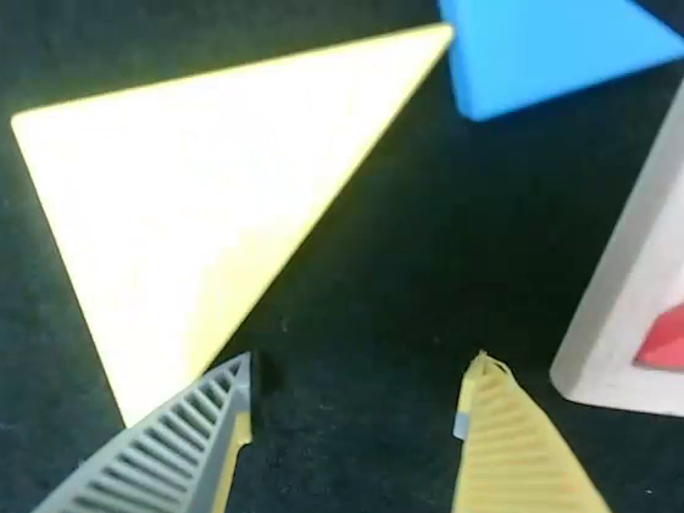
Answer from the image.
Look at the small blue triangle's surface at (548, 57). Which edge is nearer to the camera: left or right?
The left edge
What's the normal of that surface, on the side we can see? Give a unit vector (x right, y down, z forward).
x=0.11, y=0.35, z=-0.93
